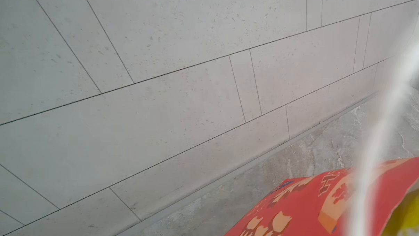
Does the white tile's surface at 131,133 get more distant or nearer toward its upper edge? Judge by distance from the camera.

nearer

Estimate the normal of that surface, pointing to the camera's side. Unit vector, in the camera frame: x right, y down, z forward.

x=0.34, y=0.38, z=-0.86

